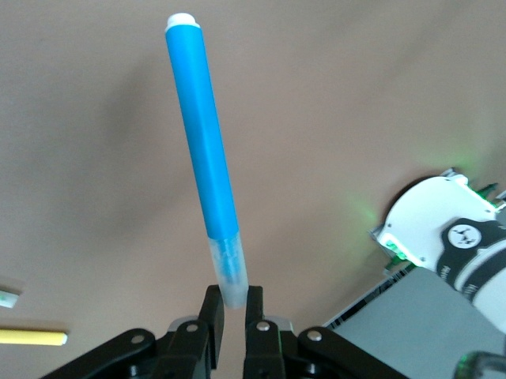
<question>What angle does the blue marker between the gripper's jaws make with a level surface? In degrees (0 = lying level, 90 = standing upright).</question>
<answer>20°</answer>
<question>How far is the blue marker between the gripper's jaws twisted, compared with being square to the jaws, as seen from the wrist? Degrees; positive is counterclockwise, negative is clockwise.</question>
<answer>7</answer>
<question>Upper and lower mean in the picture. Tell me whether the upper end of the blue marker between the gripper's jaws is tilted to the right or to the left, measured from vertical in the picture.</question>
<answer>Left</answer>
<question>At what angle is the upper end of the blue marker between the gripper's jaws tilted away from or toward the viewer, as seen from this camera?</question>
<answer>Toward by 16°</answer>
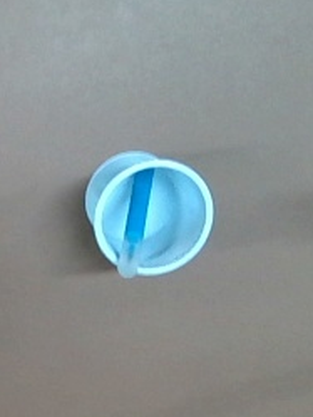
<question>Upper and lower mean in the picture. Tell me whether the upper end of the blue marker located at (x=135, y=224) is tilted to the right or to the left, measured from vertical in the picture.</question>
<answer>Right</answer>
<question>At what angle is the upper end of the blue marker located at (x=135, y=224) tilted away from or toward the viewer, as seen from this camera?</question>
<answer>Away by 44°</answer>
